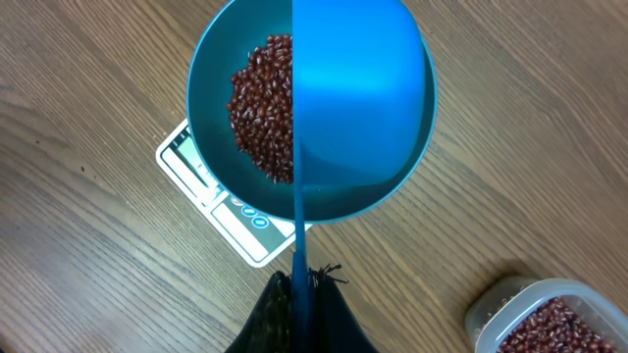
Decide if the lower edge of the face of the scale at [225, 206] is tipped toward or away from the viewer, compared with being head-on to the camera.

away

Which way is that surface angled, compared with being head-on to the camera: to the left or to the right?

left

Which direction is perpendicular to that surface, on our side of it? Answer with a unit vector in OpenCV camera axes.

x=-0.10, y=0.11, z=-0.99

